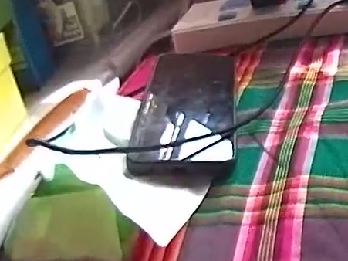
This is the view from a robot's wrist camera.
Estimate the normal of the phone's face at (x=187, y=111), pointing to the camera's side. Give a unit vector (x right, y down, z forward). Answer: [-0.02, -0.85, -0.53]
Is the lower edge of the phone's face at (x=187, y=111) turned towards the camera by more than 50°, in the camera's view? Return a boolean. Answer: True
